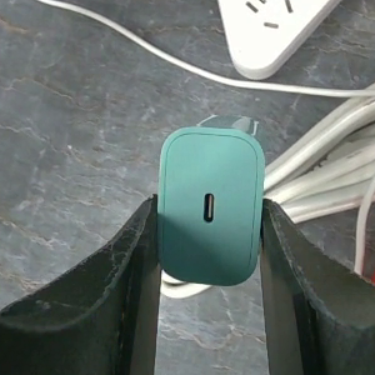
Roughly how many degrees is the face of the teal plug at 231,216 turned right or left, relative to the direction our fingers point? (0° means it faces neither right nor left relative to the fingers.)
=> 10° left
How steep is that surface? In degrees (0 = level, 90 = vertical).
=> 16°
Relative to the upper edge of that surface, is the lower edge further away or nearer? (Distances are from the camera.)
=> further away
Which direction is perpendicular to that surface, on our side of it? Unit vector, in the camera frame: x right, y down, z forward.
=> x=-0.18, y=0.18, z=-0.97
